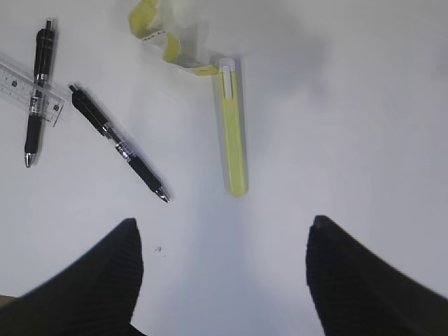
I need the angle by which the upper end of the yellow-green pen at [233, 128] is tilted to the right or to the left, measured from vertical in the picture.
5 degrees left
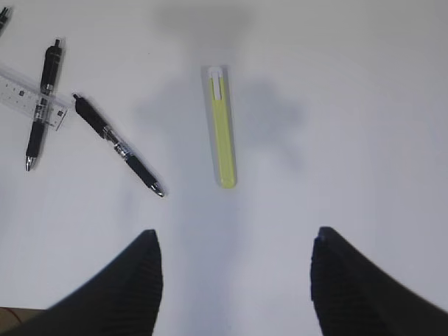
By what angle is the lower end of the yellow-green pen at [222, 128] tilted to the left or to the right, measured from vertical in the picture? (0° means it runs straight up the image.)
7 degrees right
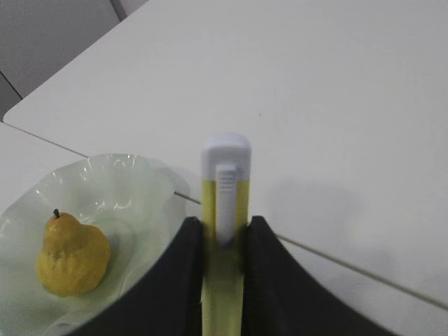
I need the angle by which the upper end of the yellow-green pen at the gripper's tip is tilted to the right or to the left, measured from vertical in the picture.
0 degrees
